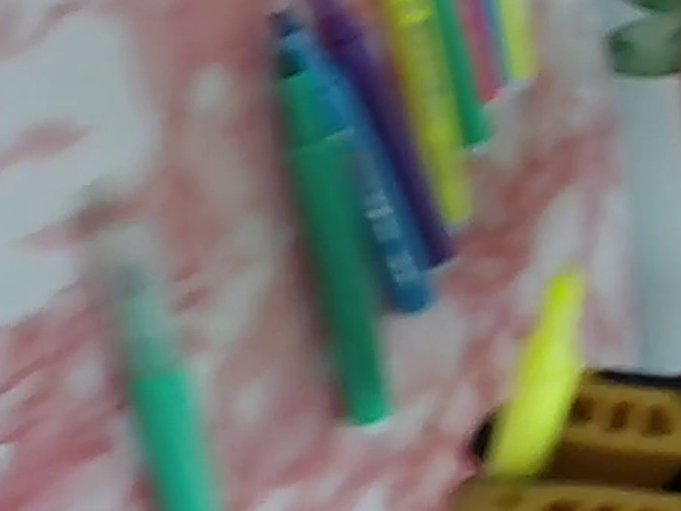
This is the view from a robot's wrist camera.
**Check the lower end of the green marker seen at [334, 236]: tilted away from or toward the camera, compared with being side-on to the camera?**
Away

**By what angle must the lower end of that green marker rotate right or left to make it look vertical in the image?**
Turn it 12° left

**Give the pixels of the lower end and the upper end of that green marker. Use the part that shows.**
[368, 424] and [285, 50]

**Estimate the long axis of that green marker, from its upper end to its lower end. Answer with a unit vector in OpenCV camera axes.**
[0.22, 0.91, 0.34]

